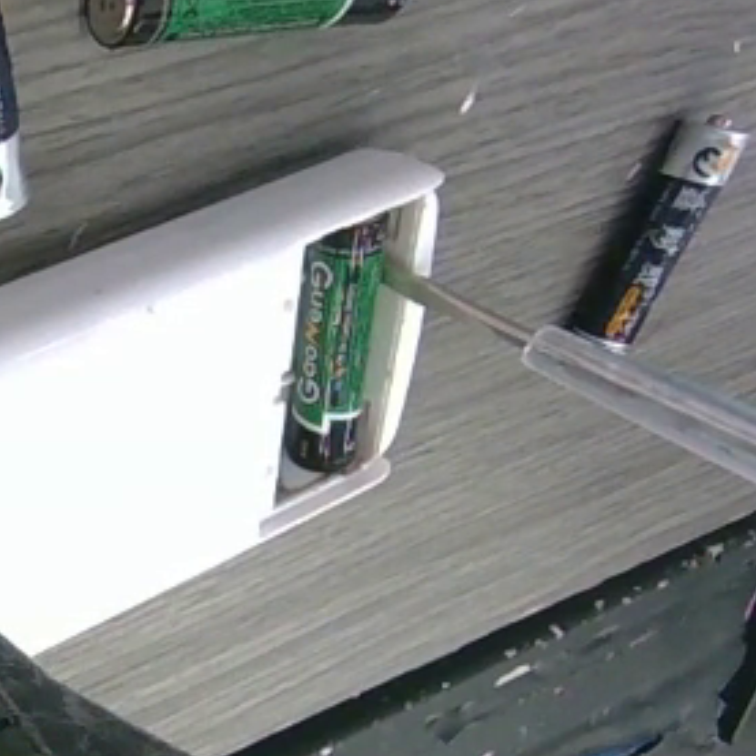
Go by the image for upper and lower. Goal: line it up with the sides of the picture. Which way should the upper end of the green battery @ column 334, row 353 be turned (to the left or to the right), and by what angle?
Turn it 7° to the left
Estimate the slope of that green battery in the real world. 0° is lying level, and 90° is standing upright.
0°
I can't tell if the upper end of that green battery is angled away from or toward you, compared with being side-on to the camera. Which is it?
Toward me
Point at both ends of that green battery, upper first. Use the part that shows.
column 352, row 215 and column 316, row 487
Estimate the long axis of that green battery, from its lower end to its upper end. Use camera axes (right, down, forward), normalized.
x=0.11, y=-0.84, z=-0.53
